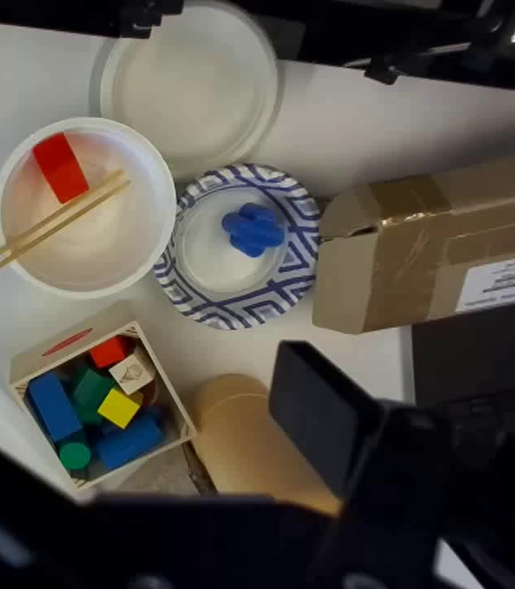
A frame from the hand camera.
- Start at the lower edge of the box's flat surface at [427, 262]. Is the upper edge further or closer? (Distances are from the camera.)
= Closer.
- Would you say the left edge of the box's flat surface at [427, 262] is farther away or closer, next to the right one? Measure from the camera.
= Closer.
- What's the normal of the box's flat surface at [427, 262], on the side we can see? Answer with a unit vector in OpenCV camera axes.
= (0.39, 0.59, -0.71)
